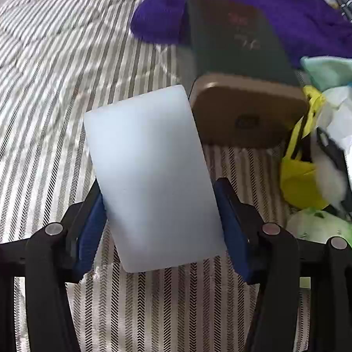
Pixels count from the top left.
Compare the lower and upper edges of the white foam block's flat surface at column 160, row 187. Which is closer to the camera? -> upper
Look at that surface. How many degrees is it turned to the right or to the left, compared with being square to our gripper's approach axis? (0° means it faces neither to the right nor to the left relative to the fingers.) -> 1° right
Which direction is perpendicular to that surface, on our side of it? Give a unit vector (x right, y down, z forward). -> (0.09, 0.17, -0.98)
